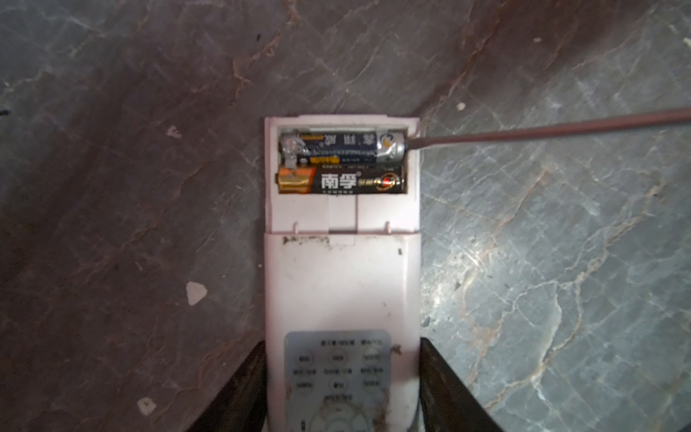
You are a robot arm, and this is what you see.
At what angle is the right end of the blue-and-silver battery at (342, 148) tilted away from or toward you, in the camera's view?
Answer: Away by 1 deg
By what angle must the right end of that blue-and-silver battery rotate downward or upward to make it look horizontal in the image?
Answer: 0 deg
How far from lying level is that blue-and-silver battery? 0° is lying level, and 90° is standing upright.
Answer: 1 deg
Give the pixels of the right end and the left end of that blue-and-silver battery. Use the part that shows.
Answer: (405, 148) and (280, 148)
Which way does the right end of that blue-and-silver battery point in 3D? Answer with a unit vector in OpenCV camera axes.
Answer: (1.00, -0.01, 0.03)
